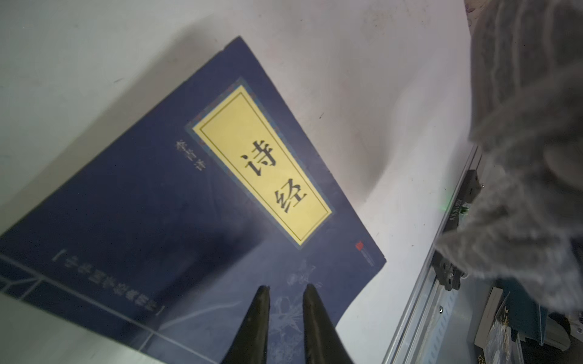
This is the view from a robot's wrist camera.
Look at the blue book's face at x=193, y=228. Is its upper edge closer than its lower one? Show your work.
Normal (right, down, forward): (0.42, 0.22, -0.88)
Result: Yes
